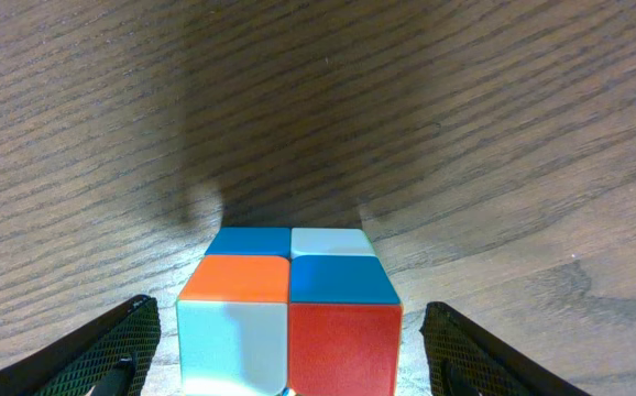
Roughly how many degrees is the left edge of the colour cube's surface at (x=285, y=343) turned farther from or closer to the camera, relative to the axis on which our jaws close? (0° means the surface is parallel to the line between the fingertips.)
1° farther
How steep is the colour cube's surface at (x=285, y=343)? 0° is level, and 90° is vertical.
5°
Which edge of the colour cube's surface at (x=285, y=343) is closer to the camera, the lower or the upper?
Upper
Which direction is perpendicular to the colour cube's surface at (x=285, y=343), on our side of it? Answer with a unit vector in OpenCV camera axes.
x=0.06, y=0.14, z=-0.99
